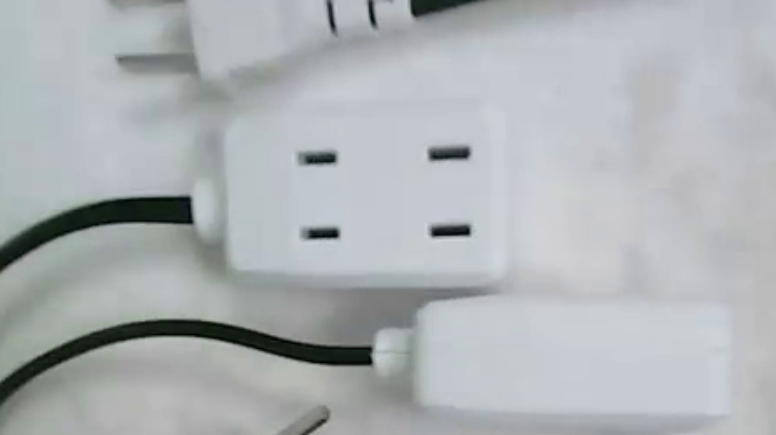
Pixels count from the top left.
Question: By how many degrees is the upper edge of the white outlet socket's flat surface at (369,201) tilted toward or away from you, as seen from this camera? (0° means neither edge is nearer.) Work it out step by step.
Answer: Normal (right, down, forward): x=-0.17, y=-0.09, z=-0.98
Result: away by 6°

